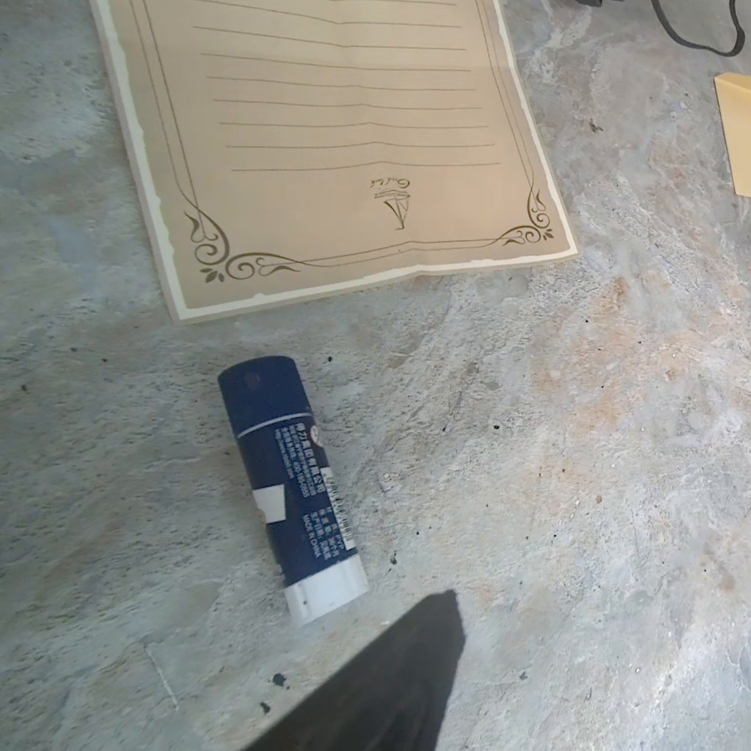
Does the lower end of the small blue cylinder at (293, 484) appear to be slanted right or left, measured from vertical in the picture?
Right.

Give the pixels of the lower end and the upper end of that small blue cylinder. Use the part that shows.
(329, 611) and (259, 358)

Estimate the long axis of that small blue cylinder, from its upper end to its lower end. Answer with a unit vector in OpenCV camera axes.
[0.27, 0.93, -0.25]

